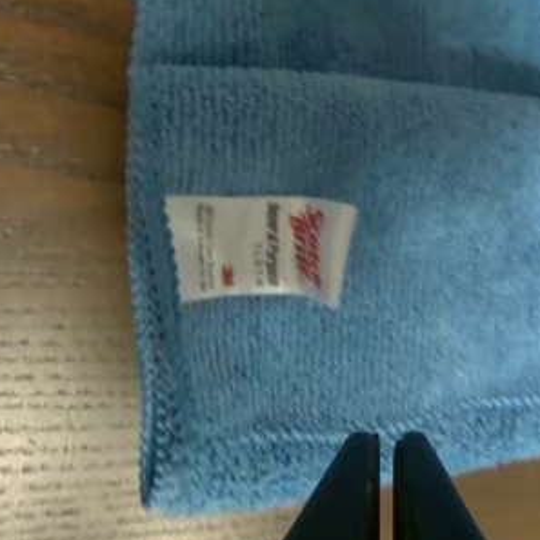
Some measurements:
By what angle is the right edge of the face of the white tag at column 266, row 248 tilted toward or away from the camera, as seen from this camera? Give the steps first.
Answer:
Normal (right, down, forward): (0.08, 0.27, -0.96)
Result: 4 deg away.
